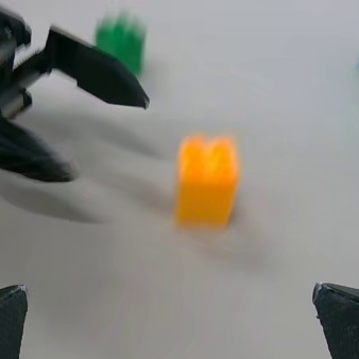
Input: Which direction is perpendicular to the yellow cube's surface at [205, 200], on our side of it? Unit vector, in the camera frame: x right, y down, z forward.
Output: [0.00, 0.63, -0.78]
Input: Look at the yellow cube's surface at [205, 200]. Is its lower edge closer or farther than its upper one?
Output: Farther.
